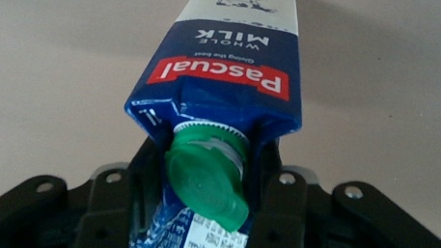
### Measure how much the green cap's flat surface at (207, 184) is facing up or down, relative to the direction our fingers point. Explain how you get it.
Normal (right, down, forward): (-0.37, 0.42, -0.83)
Fingers: (0.04, -0.35, 0.94)
Result: 6° down

